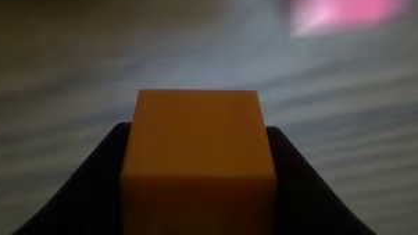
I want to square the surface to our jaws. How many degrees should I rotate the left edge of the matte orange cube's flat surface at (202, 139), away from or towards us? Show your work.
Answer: Normal (right, down, forward): (0.04, -0.76, -0.65)
Line between the fingertips: (1.00, 0.03, 0.03)
Result: 0°
